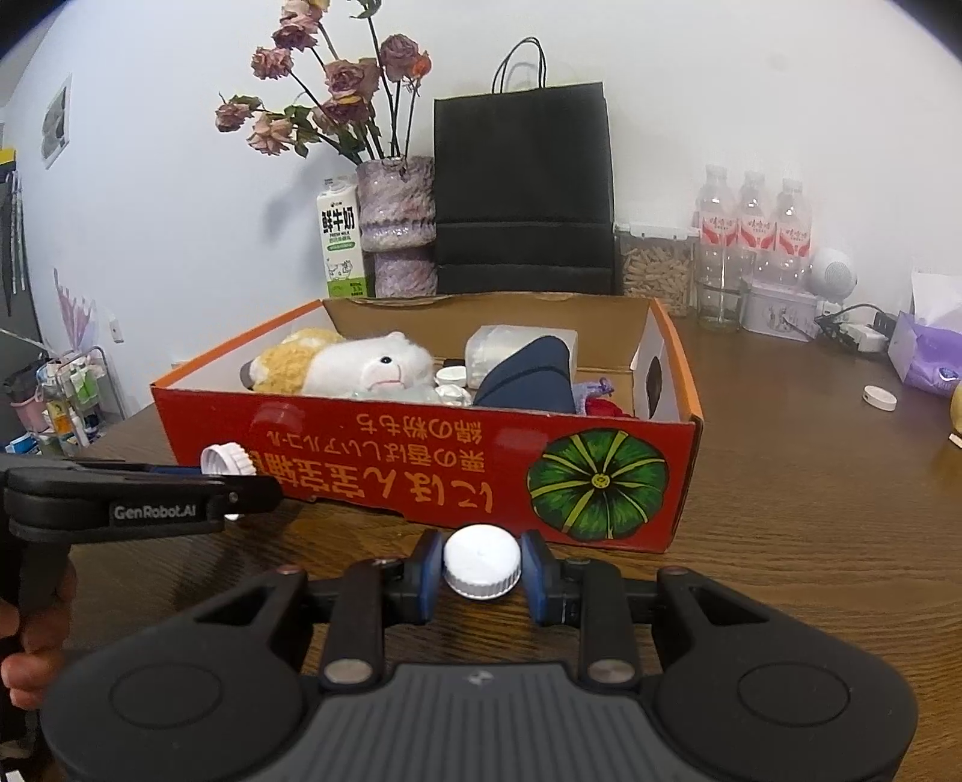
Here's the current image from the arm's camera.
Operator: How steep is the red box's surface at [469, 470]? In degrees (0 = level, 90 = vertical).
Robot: 88°
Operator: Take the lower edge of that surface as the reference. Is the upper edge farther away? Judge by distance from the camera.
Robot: nope
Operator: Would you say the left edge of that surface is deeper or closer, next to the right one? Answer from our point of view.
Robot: deeper
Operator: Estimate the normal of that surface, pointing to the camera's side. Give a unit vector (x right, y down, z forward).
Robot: [-0.27, 0.44, -0.86]
